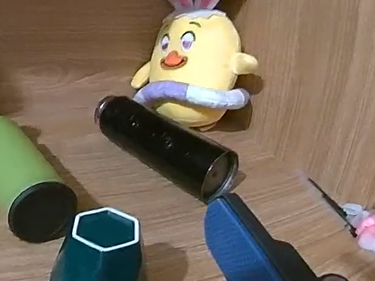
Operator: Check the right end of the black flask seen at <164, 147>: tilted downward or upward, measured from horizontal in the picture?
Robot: Downward
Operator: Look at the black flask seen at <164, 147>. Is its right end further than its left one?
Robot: No
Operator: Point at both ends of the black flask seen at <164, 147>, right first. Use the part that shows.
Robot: <231, 189> and <96, 106>
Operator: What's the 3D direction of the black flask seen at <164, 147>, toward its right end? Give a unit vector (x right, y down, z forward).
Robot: (0.72, 0.41, -0.56)
